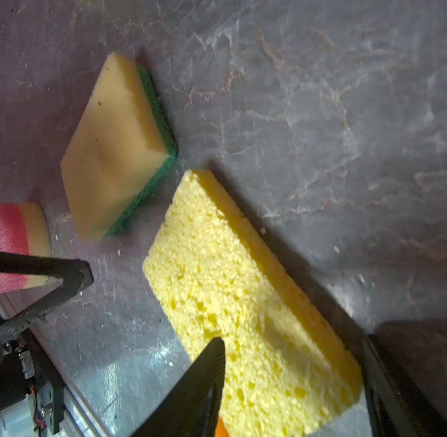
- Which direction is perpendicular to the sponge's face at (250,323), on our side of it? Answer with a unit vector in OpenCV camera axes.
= (-0.73, 0.06, -0.68)
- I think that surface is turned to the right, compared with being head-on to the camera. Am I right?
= No
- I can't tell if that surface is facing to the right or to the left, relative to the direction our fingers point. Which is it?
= Left
